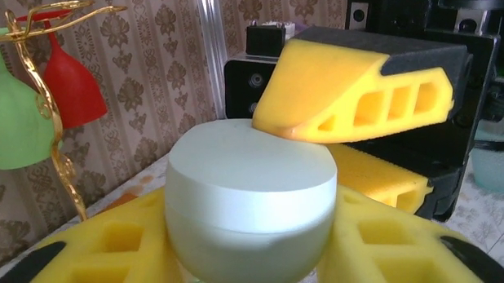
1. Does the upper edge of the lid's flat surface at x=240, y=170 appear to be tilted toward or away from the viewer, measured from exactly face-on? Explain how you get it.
Normal (right, down, forward): (0.07, -0.92, -0.38)
Result: Away from the viewer.
